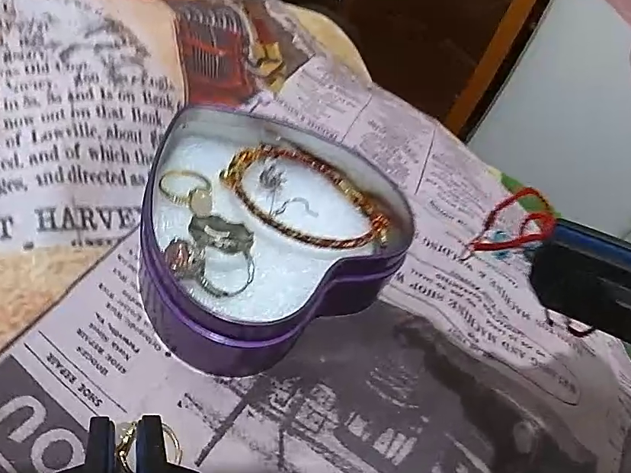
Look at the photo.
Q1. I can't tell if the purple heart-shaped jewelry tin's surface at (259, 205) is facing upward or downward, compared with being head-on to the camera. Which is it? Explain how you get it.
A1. Normal (right, down, forward): [0.33, -0.70, -0.64]
Result: up

